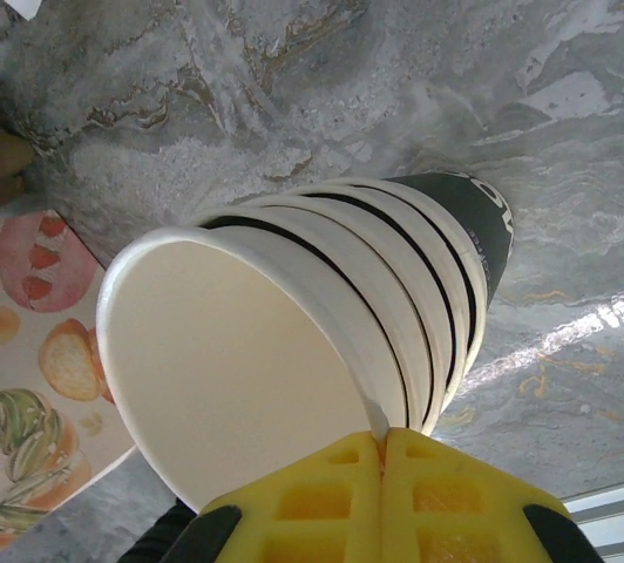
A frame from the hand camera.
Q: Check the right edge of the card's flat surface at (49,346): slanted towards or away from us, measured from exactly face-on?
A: away from us
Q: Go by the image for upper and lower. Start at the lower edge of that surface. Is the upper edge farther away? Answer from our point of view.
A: yes
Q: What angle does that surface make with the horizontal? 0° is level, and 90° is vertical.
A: 87 degrees
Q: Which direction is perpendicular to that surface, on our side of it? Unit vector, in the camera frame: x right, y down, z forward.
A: [0.61, -0.52, -0.60]
